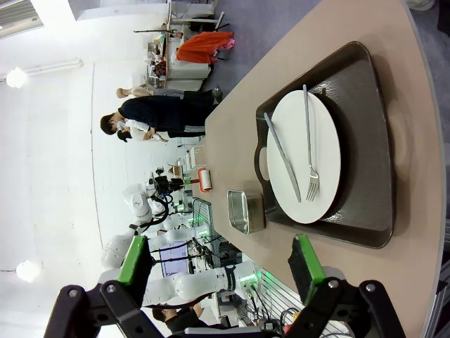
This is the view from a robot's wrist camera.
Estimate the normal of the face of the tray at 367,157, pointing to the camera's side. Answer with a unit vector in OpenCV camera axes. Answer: x=-0.93, y=0.08, z=-0.36
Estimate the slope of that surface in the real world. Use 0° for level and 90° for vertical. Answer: 4°.
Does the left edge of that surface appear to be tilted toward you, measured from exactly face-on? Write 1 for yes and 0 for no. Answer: 0
